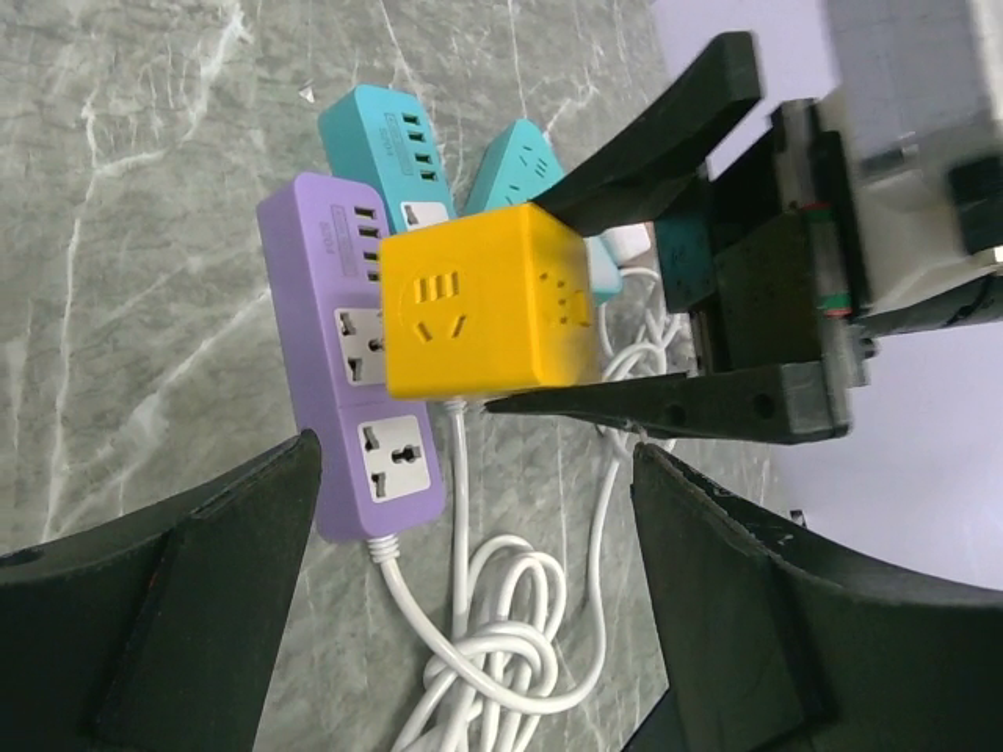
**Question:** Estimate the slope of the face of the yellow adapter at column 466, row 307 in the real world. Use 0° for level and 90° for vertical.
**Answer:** 78°

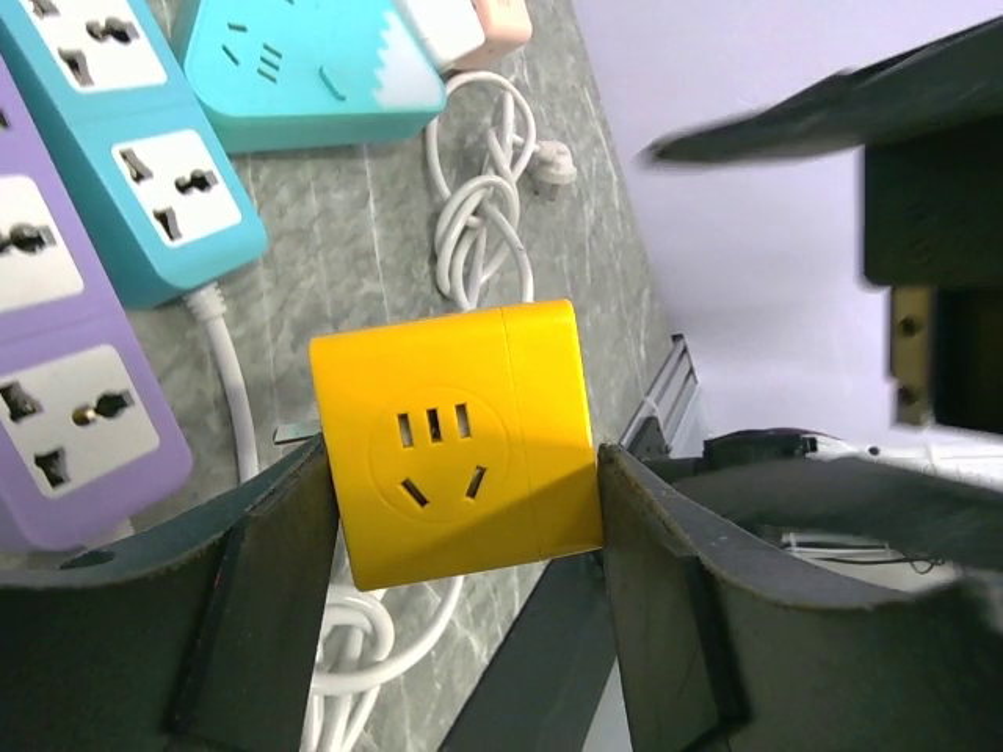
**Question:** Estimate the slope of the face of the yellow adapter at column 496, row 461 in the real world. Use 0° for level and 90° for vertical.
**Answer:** 55°

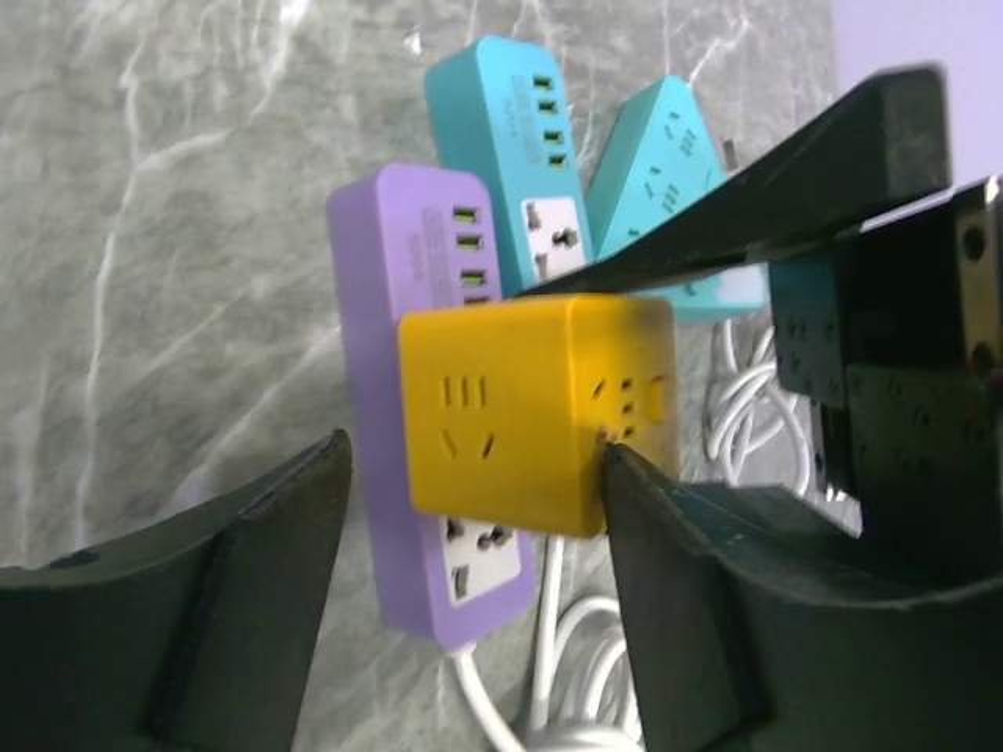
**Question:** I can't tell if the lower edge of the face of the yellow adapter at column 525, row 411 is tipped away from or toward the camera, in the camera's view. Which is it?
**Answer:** Away from the camera

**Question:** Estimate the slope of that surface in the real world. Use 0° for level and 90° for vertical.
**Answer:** 84°

